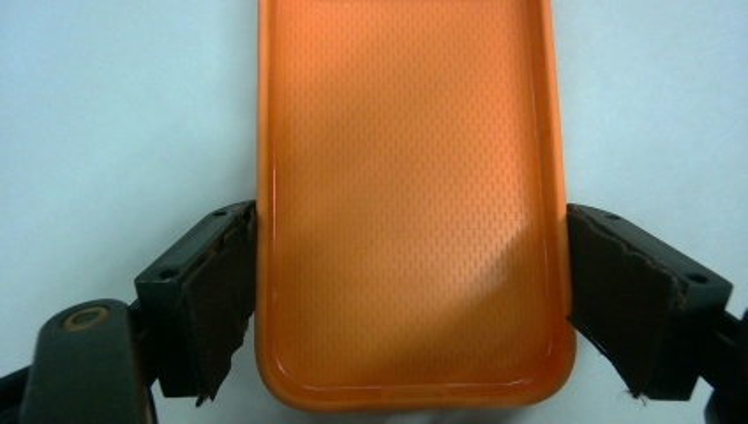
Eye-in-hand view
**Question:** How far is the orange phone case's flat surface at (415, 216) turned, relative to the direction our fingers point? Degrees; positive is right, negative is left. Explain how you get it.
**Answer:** Normal (right, down, forward): (-0.02, -0.12, -0.99)
Fingers: (0.00, -0.32, 0.95)
Result: -1

